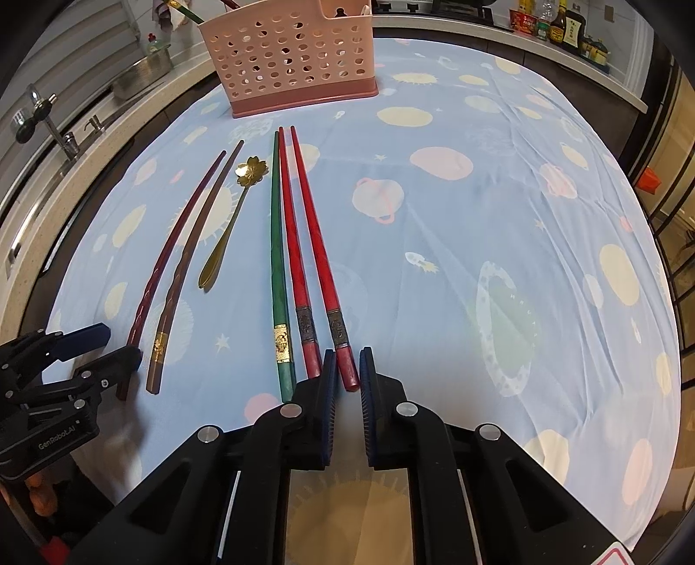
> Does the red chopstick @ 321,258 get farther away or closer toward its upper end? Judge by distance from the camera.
Farther away
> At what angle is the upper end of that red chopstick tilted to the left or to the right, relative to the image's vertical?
13° left
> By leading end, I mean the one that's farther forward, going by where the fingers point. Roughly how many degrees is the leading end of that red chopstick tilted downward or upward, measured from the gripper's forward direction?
48° up
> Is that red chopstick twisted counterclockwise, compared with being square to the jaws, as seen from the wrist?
Yes
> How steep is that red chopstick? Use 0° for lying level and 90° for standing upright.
0°
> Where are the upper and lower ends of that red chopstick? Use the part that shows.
292,126 and 353,391
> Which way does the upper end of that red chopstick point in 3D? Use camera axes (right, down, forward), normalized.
x=-0.24, y=-0.84, z=0.48
